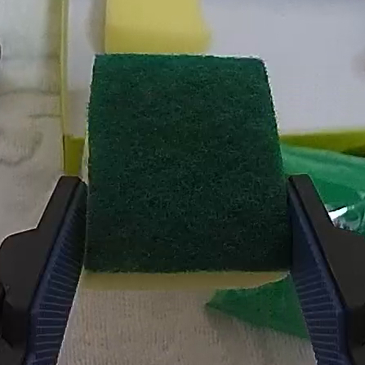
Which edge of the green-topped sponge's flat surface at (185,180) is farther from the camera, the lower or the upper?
the upper edge
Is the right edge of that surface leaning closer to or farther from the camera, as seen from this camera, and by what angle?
5 degrees farther from the camera
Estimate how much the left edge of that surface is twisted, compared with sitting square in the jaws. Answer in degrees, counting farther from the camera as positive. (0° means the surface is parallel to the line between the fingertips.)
-3
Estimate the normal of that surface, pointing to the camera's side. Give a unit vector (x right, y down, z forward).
[0.07, -0.28, -0.96]
